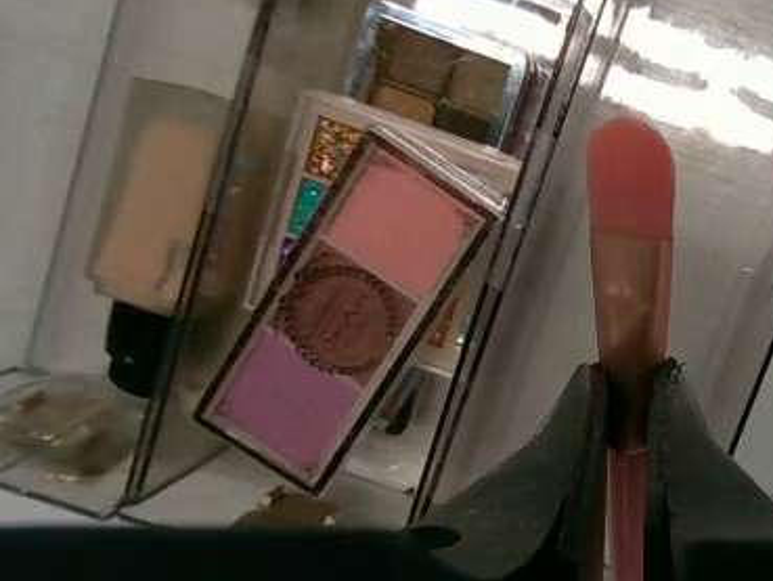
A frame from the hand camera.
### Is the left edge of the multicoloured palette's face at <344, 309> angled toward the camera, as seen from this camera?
no

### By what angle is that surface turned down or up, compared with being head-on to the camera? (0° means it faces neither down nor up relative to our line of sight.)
down by 11 deg

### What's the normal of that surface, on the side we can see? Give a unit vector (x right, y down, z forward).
(-0.33, 0.15, -0.93)

